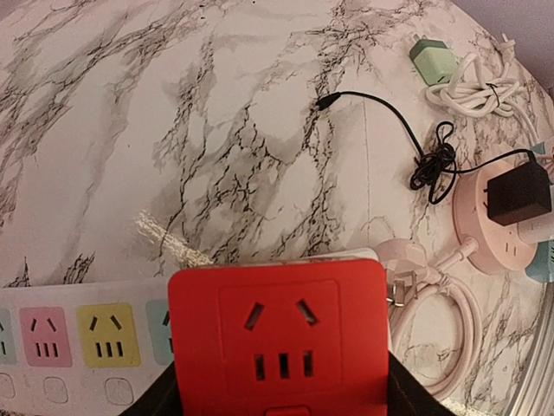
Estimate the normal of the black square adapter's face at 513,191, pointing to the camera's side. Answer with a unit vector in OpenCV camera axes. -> [-0.90, -0.24, -0.37]
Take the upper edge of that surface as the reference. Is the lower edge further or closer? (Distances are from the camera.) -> Closer.
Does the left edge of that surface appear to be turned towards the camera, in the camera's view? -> No.
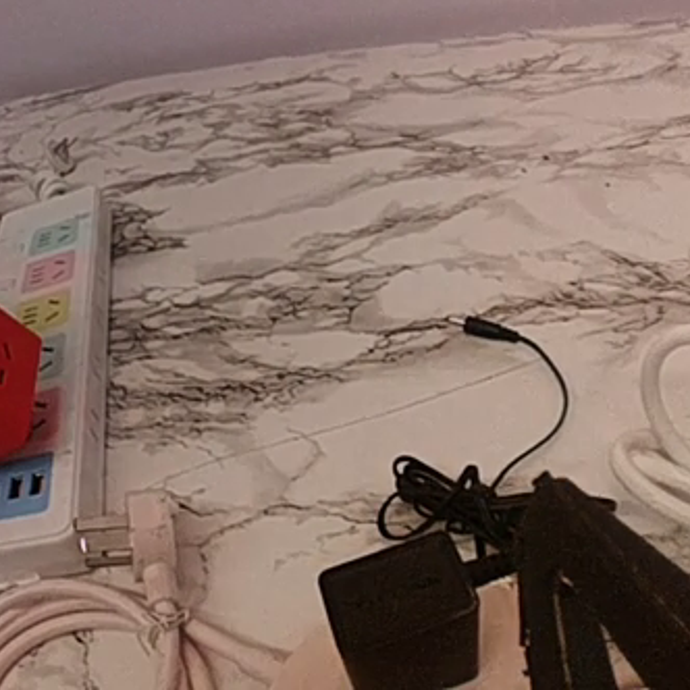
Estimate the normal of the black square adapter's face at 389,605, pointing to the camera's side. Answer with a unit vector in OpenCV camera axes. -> [-0.20, -0.72, -0.66]
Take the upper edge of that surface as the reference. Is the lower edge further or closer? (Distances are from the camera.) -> Closer.
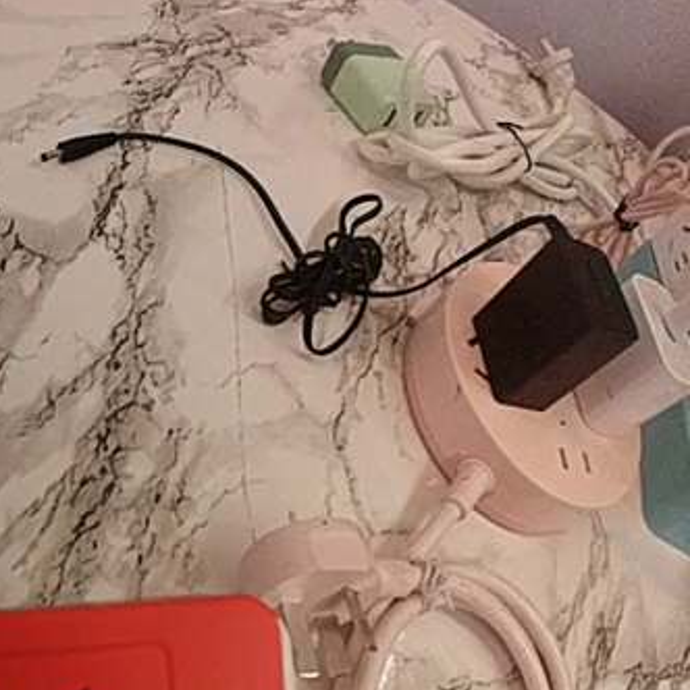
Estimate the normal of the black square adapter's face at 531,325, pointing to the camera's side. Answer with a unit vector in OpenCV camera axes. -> [-0.75, -0.12, -0.65]
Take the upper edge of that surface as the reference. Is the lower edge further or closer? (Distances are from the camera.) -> Closer.
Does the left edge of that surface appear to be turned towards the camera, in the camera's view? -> No.
